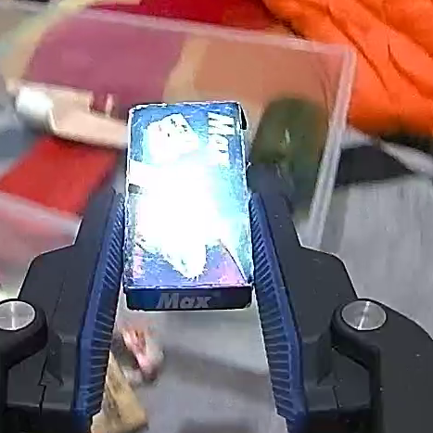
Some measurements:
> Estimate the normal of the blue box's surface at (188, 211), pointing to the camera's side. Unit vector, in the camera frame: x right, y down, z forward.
[0.00, -0.53, -0.85]
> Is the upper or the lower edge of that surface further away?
the upper edge
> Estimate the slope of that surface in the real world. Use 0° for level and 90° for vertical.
10°
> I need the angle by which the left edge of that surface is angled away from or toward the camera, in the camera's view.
away from the camera by 3°
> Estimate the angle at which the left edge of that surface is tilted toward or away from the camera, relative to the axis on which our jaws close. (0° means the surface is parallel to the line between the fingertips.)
away from the camera by 3°
